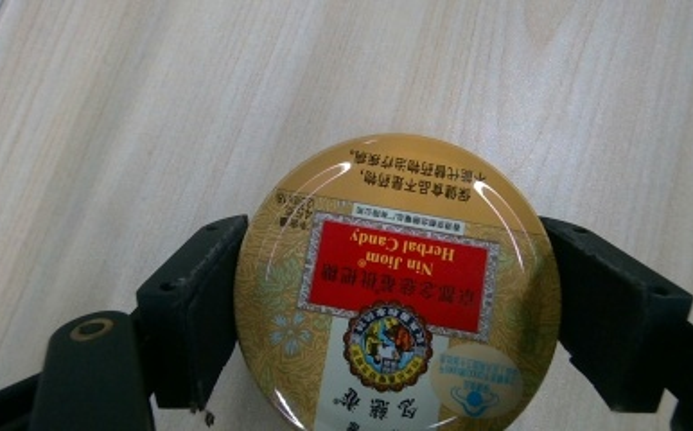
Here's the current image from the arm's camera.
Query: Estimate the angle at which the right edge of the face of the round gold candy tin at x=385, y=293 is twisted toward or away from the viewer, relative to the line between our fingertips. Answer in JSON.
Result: {"direction": "none", "degrees": 0}
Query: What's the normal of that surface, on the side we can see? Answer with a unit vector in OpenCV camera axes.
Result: [-0.02, -0.13, -0.99]
